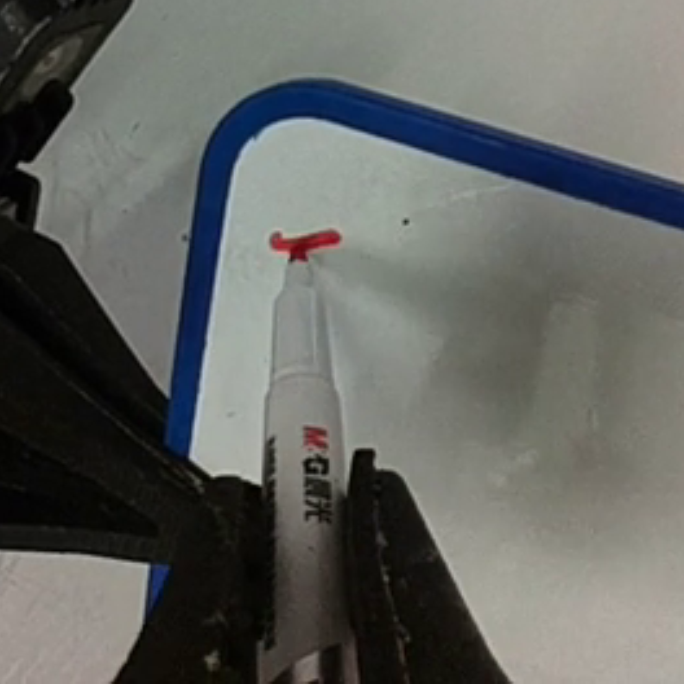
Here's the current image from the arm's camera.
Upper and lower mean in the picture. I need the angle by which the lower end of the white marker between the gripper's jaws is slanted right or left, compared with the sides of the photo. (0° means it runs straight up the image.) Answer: 1 degree right
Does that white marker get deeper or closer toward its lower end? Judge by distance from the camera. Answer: Closer
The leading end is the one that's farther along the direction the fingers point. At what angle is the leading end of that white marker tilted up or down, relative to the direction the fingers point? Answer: 8 degrees down
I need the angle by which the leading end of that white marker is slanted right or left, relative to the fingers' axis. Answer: 0 degrees
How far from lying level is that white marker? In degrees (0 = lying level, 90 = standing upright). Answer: 31 degrees
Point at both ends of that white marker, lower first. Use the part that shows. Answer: (307, 683) and (301, 232)
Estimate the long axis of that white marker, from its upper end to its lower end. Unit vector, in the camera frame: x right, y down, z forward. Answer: (0.05, 0.59, -0.81)
